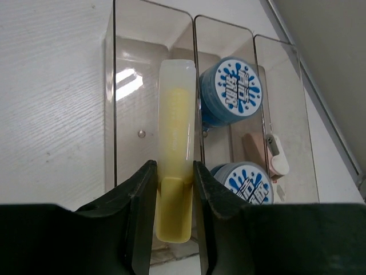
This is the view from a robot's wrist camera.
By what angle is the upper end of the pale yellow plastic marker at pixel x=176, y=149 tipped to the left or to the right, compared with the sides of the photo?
0 degrees
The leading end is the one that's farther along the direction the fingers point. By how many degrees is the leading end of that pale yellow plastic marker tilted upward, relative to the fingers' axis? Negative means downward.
38
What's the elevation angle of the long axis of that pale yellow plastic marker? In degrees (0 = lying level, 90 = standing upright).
8 degrees
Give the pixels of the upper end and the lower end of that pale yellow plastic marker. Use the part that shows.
x=177, y=59 and x=175, y=242
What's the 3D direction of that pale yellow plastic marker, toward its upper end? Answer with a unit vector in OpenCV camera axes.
x=0.01, y=-1.00, z=0.04
